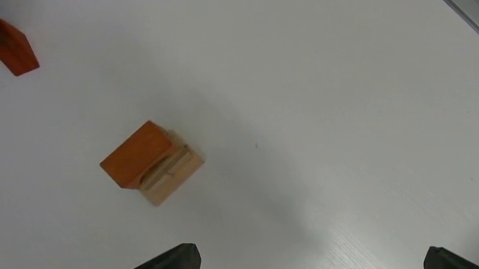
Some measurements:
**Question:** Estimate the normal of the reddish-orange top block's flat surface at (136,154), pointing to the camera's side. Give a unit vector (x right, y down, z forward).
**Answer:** x=-0.13, y=-0.22, z=-0.97

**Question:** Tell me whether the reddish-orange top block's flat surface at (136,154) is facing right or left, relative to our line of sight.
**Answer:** Left

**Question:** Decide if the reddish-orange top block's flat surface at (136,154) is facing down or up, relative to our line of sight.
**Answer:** Up

